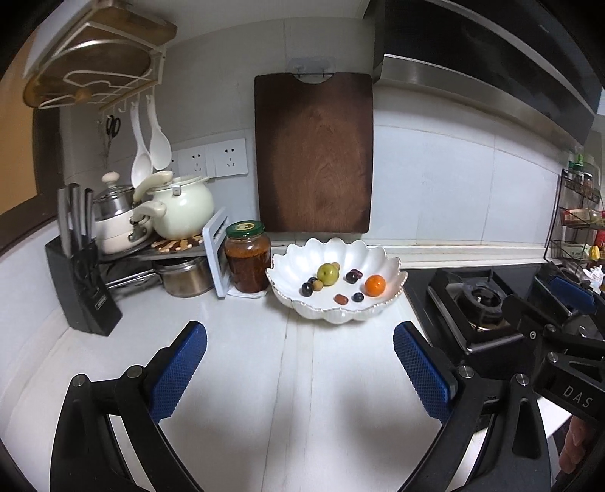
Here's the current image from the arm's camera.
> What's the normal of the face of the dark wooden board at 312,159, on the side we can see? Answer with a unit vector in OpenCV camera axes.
[-0.06, 0.40, -0.91]
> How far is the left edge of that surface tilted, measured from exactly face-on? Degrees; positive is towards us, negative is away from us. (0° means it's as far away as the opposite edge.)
-1
